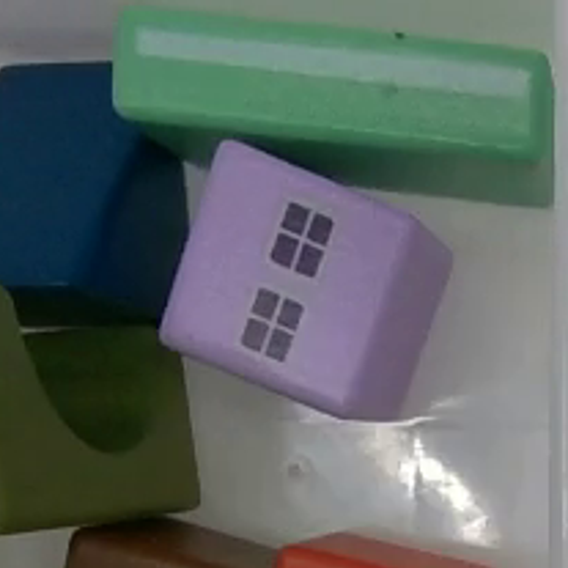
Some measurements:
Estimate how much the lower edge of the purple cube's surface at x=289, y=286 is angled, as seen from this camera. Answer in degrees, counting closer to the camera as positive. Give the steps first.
Normal (right, down, forward): x=-0.14, y=-0.23, z=-0.96
Result: 13
